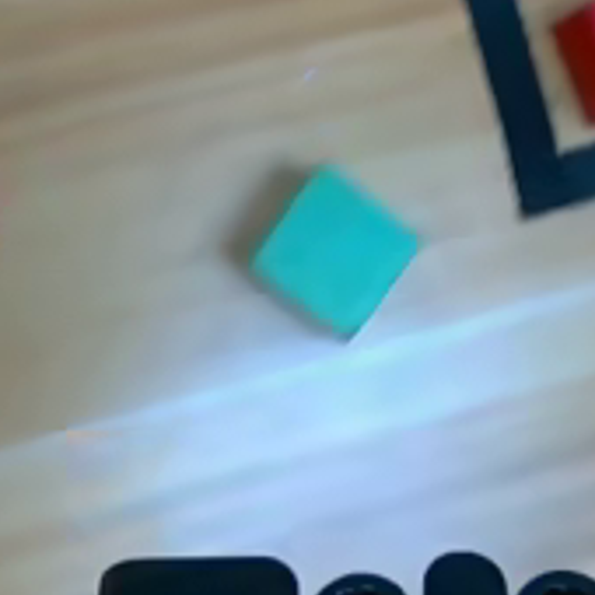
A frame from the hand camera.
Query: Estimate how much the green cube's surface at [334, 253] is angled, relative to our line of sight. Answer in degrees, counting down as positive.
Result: -2
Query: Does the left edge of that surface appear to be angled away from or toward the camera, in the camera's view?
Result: Toward the camera.
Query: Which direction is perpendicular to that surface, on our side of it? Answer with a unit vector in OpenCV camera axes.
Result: (0.17, -0.01, -0.99)
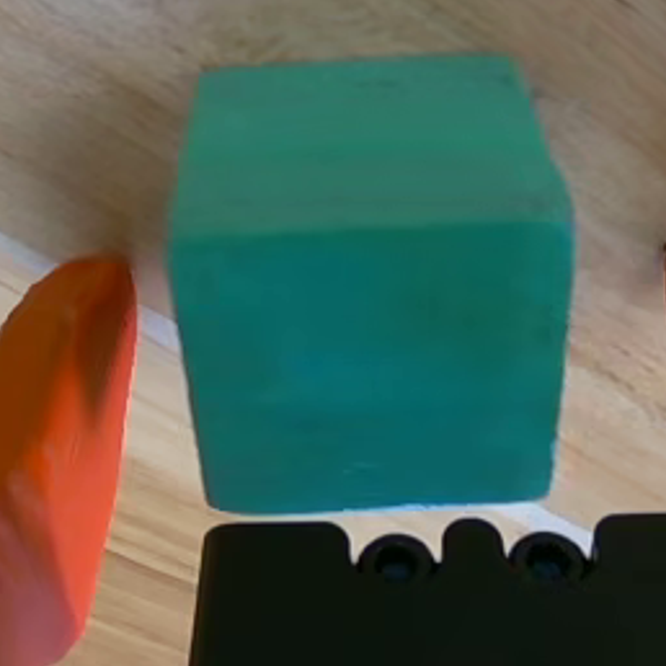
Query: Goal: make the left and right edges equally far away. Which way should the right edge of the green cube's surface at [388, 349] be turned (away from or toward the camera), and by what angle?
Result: Turn it toward the camera by 5°.
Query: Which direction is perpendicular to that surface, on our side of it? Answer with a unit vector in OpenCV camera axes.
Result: (0.02, 0.61, -0.79)
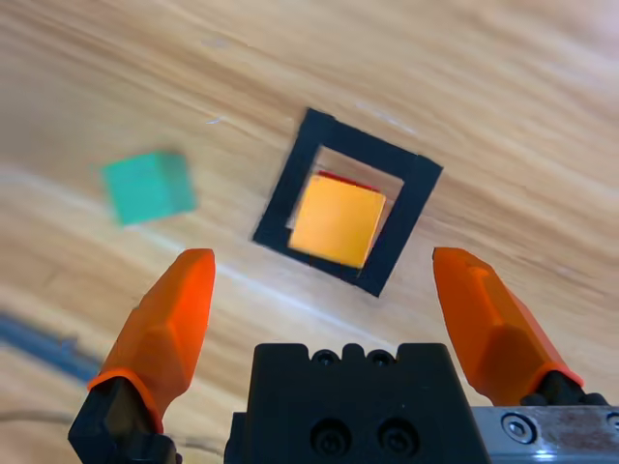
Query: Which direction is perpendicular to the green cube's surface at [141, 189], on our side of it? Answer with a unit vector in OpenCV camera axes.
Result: (-0.10, 0.10, -0.99)
